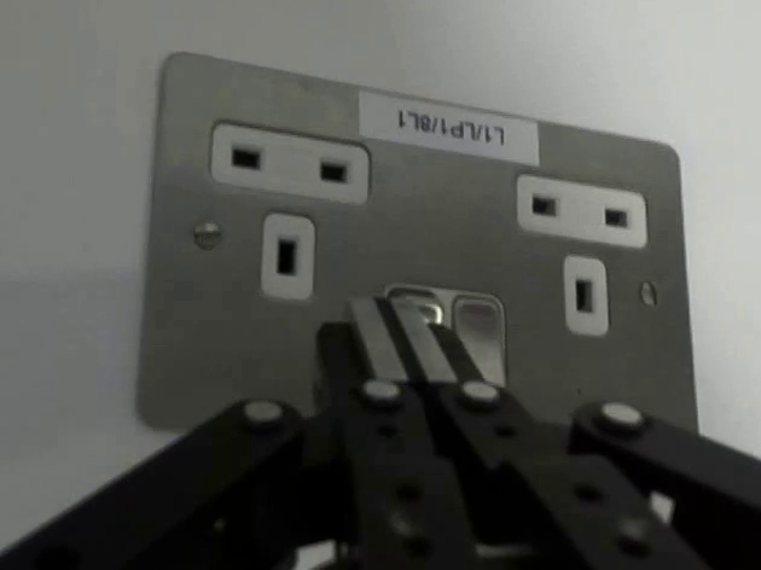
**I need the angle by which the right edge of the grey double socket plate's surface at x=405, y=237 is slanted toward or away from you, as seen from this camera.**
29 degrees away

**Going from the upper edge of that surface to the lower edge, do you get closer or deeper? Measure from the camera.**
Closer

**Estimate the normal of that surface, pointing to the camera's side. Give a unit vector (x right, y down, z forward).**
(0.44, -0.17, -0.88)

